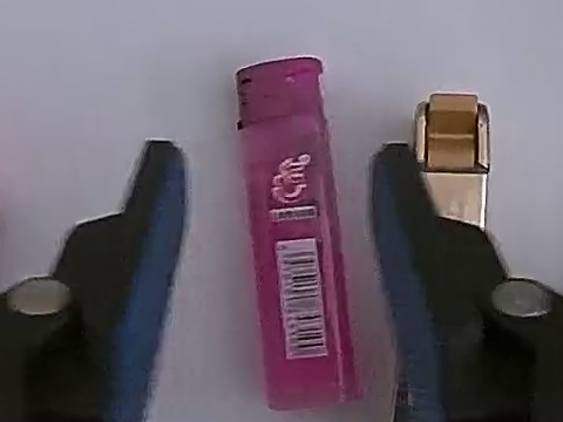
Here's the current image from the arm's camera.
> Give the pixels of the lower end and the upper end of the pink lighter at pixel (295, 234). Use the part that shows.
(313, 407) and (277, 59)
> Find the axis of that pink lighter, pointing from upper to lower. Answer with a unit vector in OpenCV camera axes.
[0.10, 0.99, -0.10]
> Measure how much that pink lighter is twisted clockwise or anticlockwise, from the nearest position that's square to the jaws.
Anticlockwise by 7 deg.
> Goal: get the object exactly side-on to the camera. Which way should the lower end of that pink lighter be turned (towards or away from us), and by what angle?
Turn it away from us by 4 deg.
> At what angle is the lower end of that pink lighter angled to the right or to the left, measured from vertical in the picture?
Right by 6 deg.
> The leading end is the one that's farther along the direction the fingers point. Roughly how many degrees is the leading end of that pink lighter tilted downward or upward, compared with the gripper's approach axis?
Up by 50 deg.
